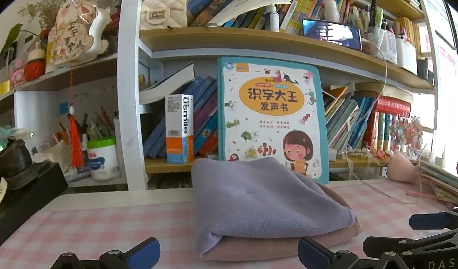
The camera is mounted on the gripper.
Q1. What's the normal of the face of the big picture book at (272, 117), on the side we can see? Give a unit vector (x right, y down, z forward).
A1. [0.10, -0.19, -0.98]

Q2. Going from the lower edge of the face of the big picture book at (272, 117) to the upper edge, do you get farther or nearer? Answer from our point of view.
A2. farther

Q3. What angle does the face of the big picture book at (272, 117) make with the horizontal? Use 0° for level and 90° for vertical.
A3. 72°

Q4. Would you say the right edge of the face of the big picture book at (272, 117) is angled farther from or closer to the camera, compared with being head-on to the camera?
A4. farther

